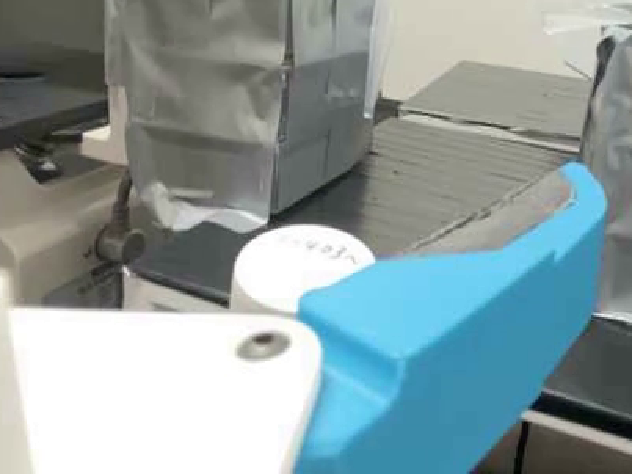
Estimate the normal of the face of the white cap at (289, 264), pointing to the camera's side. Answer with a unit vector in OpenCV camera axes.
[0.05, -0.80, -0.60]
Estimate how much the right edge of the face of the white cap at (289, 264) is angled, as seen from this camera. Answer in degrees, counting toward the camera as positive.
-2
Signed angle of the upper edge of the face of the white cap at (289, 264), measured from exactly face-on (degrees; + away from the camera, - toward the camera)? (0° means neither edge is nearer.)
51
